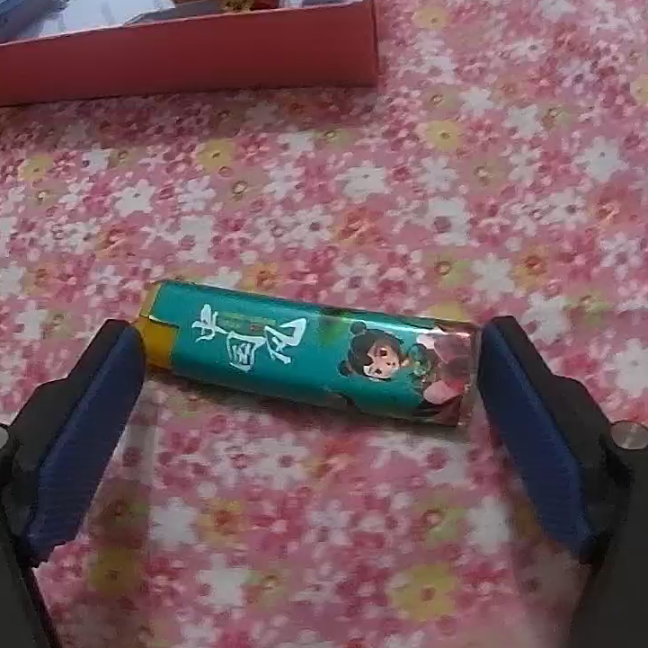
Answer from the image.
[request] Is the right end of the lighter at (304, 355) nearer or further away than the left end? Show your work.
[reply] Ends: right (473, 380); left (137, 317)
Axis, left to right (right, down, forward): x=0.97, y=0.17, z=-0.20
Result: nearer
